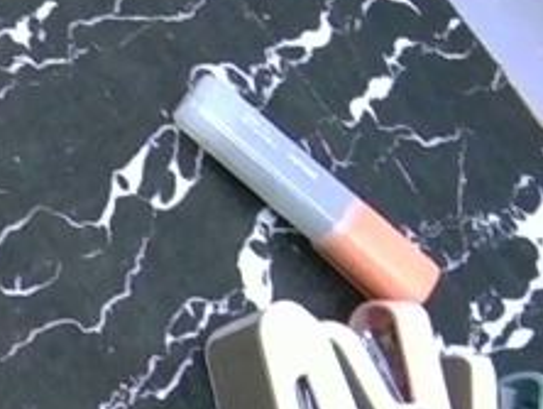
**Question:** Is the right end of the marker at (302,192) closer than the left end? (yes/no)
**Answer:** no

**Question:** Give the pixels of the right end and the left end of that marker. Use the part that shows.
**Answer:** (426,298) and (185,91)

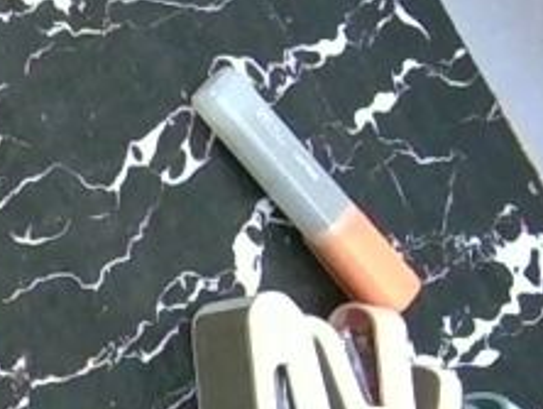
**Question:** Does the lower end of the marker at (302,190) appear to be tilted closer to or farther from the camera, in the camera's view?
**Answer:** farther from the camera

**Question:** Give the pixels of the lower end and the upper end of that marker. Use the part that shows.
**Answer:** (402,309) and (209,77)

